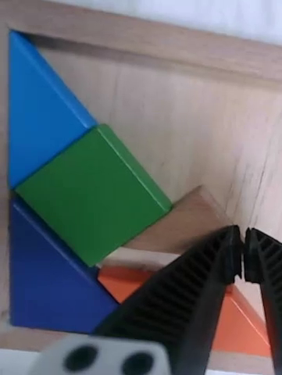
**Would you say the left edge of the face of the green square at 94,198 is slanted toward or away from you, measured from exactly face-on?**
away

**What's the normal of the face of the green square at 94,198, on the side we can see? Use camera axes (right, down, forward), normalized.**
x=-0.25, y=0.29, z=-0.92

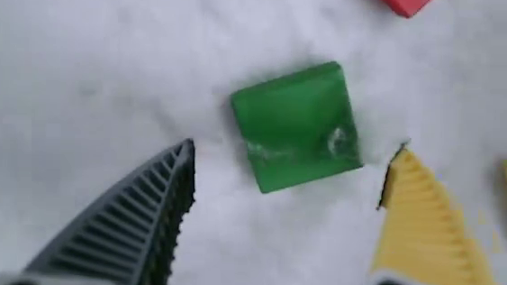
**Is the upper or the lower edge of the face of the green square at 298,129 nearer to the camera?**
upper

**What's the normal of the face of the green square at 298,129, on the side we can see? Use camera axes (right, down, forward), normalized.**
x=0.03, y=0.41, z=-0.91

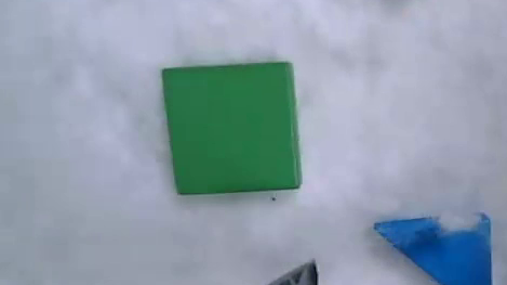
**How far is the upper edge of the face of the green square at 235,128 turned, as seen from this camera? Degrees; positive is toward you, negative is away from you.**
1

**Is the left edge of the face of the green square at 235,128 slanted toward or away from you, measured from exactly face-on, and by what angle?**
away by 15 degrees

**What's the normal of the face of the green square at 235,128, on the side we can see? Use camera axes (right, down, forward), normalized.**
x=-0.22, y=0.05, z=-0.98

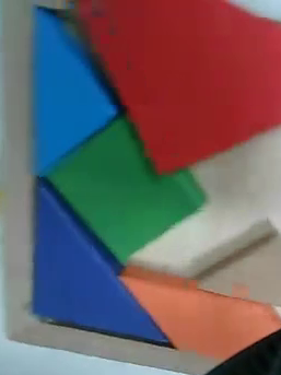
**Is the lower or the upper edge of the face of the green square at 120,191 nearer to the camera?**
upper

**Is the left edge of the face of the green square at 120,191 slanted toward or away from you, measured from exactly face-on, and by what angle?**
away by 25 degrees

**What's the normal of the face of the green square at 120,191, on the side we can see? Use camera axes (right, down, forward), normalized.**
x=-0.37, y=0.29, z=-0.88

